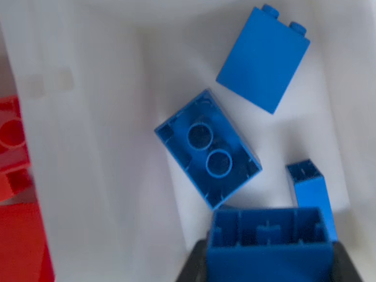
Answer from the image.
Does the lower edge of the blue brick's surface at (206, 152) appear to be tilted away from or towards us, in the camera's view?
Away from us.
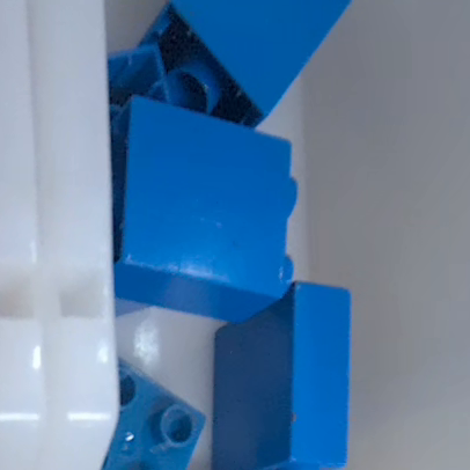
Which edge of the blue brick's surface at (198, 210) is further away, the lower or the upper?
The upper edge.
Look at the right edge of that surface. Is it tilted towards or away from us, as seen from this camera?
Away from us.
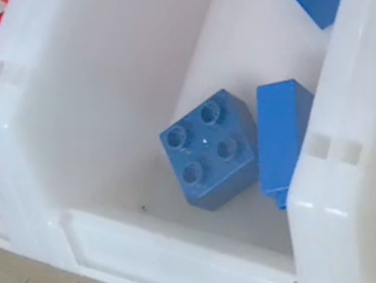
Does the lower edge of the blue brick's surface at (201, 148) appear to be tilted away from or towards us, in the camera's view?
Towards us.
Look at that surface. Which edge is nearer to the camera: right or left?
The right edge.
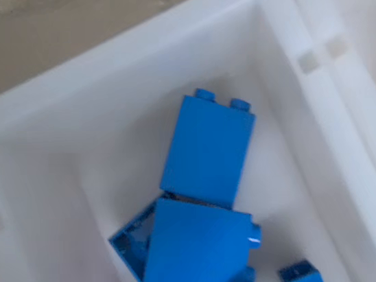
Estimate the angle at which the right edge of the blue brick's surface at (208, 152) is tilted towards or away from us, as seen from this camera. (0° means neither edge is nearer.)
3° towards us.
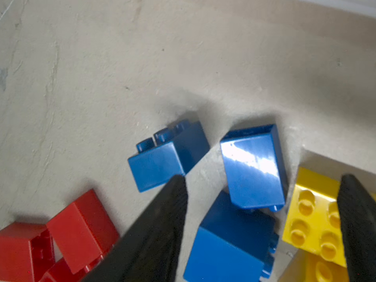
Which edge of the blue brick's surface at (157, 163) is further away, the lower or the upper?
The lower edge.
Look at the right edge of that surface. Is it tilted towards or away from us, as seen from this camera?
Towards us.
